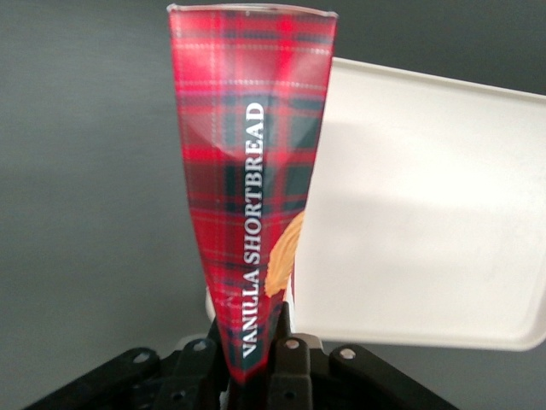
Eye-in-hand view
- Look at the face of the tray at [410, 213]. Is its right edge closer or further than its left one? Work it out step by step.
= Normal (right, down, forward): x=0.11, y=0.19, z=-0.98
Result: further
